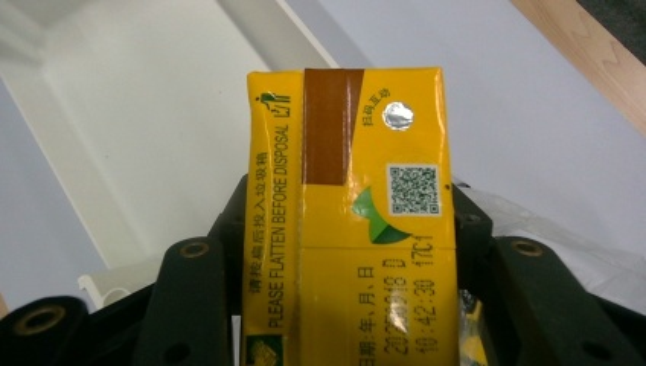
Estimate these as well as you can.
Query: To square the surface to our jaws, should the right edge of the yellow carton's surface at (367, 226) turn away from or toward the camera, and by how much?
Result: turn it 2 deg away from the camera
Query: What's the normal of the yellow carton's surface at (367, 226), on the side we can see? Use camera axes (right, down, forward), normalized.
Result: [-0.03, -0.16, -0.99]
